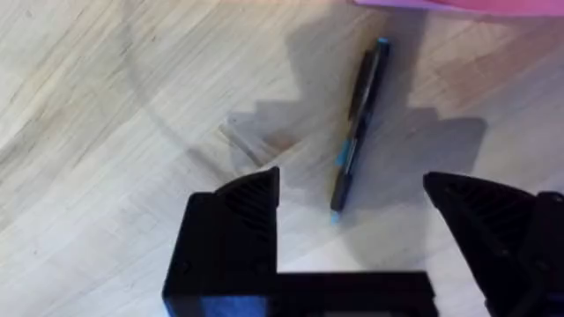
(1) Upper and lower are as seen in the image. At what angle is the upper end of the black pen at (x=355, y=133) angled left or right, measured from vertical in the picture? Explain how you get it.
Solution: Ends: upper (x=381, y=37); lower (x=332, y=220)
Result: right by 15 degrees
